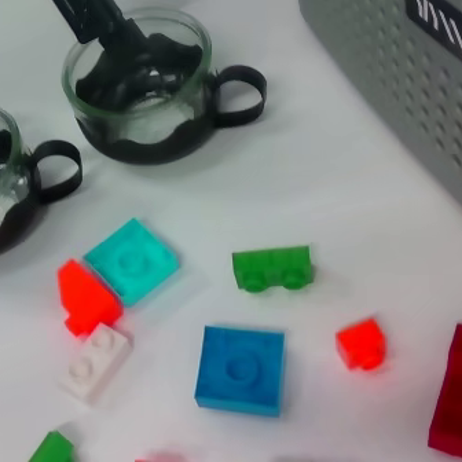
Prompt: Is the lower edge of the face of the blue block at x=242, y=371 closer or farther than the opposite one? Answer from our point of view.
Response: Closer

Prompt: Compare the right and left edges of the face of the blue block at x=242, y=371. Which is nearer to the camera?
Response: Right

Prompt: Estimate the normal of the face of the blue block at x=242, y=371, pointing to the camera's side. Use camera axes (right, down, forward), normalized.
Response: [-0.14, -0.56, -0.82]

